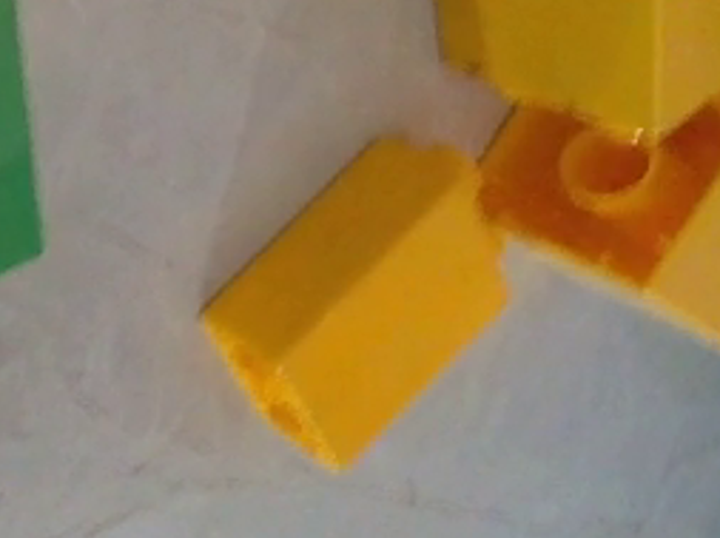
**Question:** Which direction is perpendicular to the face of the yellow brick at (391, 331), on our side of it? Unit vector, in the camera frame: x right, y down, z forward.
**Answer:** (0.72, 0.41, -0.56)

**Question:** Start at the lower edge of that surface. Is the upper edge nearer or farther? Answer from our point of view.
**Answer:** Nearer.

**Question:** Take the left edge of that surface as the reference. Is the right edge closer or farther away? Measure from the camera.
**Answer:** Farther away.

